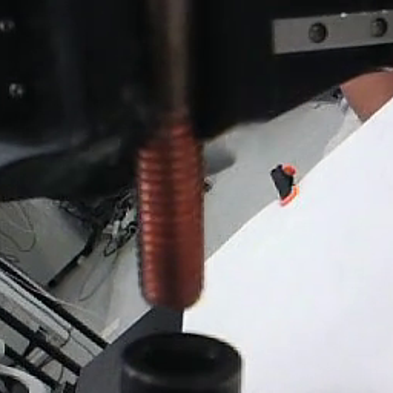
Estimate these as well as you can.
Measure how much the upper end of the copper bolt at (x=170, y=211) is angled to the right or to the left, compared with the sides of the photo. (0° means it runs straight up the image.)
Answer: to the left by 1°
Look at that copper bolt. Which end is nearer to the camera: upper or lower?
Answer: the upper end
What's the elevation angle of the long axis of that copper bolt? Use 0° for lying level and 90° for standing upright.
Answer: 45°
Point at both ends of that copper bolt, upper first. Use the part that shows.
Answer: (x=168, y=112) and (x=172, y=309)
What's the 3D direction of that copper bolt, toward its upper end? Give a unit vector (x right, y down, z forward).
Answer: [-0.01, -0.94, -0.34]
